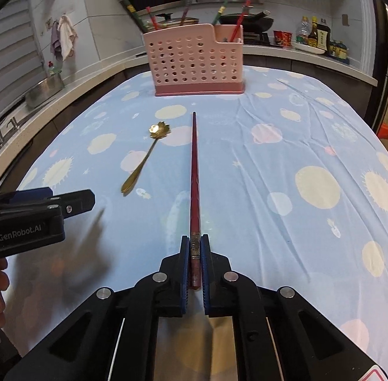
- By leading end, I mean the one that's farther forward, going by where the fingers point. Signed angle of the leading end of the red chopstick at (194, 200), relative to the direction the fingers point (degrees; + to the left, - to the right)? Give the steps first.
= Ends: upper (194, 112); lower (195, 289)
Axis, lower to upper (right, down, forward): [0.00, -0.75, 0.66]
Fingers: [0.01, -0.22, 0.97]
Result: 1
